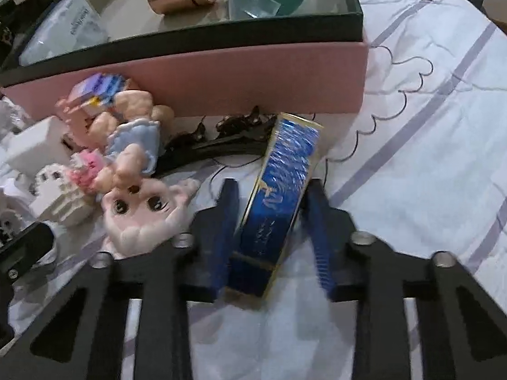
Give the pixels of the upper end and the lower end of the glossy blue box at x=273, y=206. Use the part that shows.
x=300, y=117 and x=243, y=293
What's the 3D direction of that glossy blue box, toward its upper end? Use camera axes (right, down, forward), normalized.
x=0.31, y=-0.95, z=0.04
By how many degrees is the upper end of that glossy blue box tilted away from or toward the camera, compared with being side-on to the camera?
0 deg
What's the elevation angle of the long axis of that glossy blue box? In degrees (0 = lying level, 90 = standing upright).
14 deg
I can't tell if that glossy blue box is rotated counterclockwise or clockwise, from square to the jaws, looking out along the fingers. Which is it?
clockwise
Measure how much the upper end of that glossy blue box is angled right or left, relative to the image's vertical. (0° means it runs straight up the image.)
18 deg right
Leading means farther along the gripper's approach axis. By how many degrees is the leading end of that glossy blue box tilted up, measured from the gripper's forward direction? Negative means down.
57
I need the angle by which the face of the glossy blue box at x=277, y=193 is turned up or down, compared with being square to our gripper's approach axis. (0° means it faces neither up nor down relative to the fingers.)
32 deg up
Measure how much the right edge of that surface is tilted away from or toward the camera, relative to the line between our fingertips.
4 deg away from the camera
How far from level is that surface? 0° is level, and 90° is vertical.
23 deg
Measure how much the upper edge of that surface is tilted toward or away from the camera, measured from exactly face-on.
2 deg away from the camera
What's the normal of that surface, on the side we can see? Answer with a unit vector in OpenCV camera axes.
x=0.01, y=-0.04, z=-1.00
